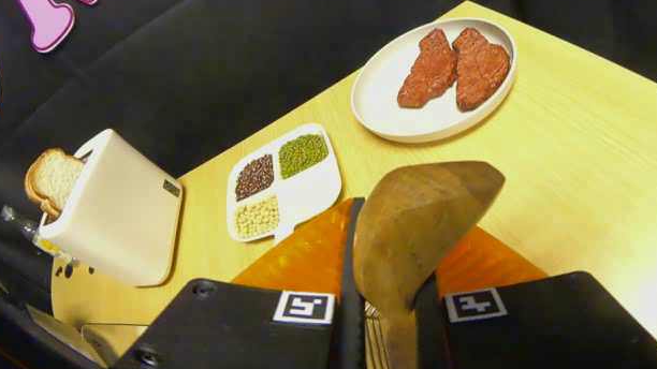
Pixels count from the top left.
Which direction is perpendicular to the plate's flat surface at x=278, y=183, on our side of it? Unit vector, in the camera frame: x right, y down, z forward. (-0.52, -0.49, -0.70)
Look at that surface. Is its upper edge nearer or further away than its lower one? further away
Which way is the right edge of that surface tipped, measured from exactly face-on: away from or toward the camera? toward the camera
